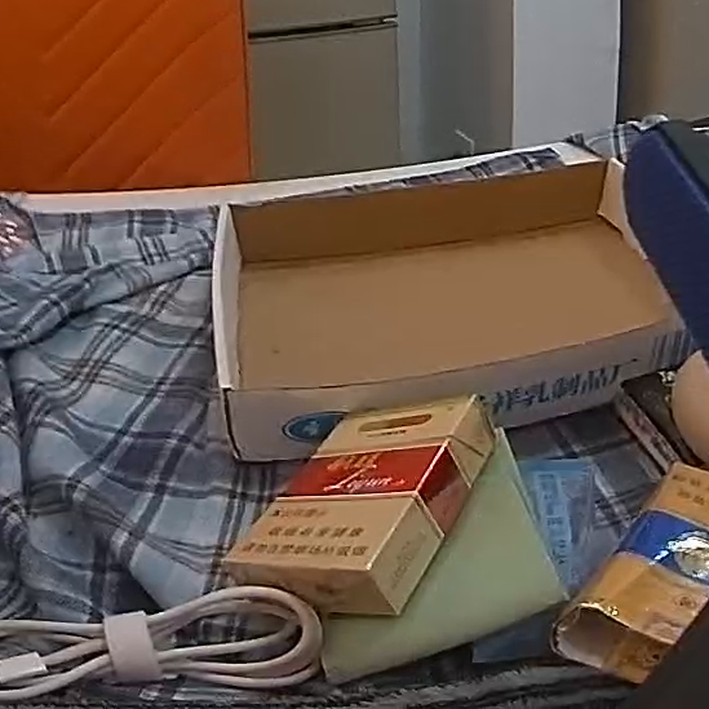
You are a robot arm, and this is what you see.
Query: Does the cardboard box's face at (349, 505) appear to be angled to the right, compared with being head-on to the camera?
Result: No.
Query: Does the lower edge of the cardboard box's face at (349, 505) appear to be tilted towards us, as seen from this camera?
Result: Yes.
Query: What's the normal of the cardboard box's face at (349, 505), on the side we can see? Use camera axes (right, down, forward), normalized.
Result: (-0.43, -0.81, -0.39)
